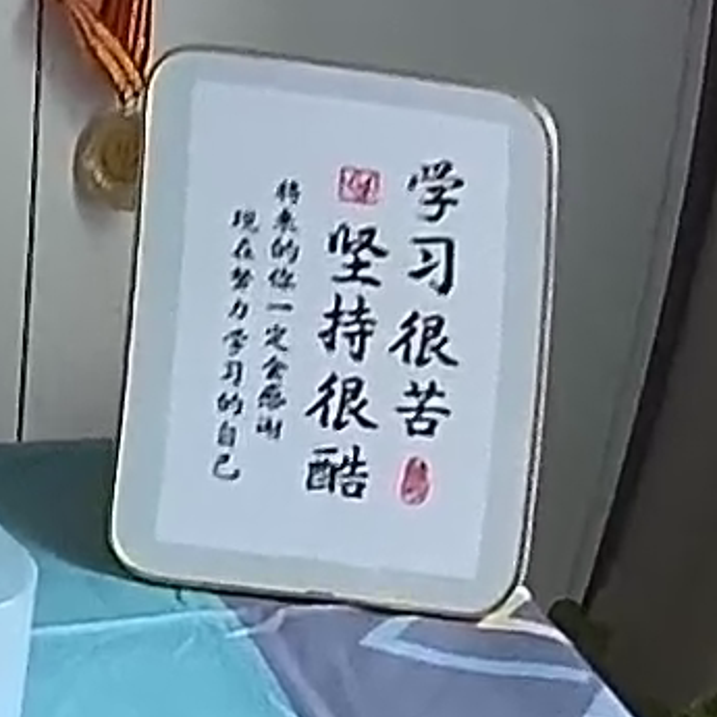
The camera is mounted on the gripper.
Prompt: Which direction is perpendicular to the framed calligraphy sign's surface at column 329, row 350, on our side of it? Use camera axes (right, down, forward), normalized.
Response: [0.19, -0.07, -0.98]

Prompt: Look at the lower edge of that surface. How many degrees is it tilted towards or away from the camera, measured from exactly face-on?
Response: towards by 4°

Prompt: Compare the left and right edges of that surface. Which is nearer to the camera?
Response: left

